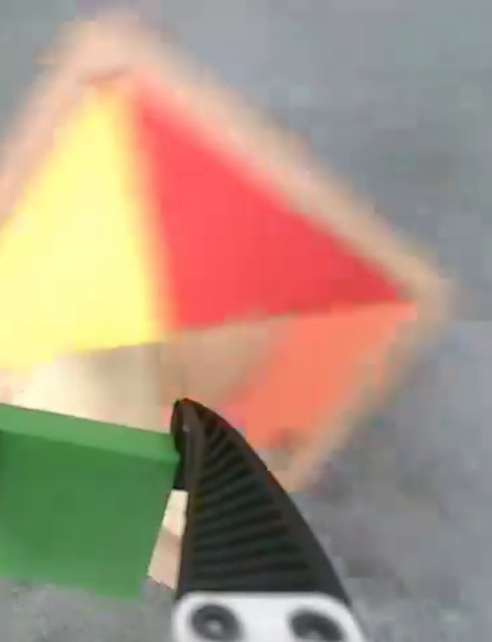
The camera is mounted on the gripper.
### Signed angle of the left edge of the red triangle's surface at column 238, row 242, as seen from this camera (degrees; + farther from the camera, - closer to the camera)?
-21

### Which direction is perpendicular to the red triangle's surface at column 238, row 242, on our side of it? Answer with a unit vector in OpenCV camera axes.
(0.36, 0.17, -0.92)

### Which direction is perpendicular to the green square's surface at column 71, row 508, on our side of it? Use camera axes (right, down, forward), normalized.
(0.28, 0.36, -0.89)

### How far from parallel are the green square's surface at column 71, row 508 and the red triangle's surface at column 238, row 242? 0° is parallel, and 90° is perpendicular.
12 degrees

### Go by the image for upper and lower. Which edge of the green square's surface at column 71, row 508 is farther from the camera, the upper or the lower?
lower

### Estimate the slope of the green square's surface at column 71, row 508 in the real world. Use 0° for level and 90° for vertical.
12 degrees

